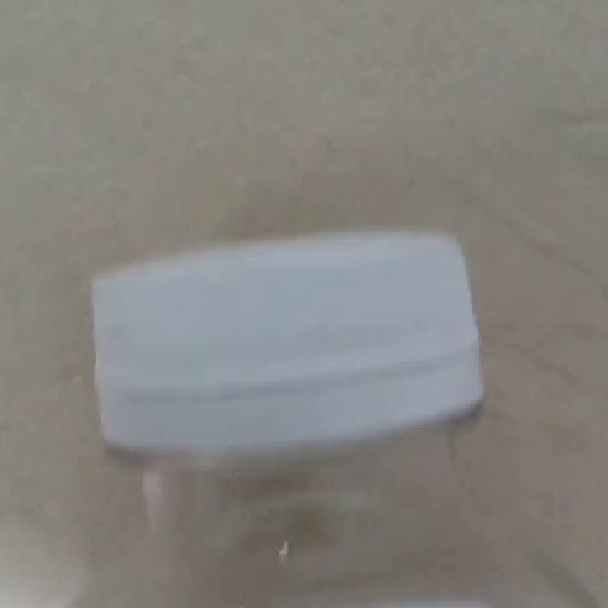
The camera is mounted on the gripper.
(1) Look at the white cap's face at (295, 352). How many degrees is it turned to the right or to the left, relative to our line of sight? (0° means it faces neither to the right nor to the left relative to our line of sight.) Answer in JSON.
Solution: {"direction": "none", "degrees": 0}
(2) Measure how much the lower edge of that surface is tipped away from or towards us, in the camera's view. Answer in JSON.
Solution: {"direction": "away", "degrees": 5}
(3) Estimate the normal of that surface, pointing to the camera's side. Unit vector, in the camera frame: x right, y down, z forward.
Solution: [0.01, 0.04, -1.00]
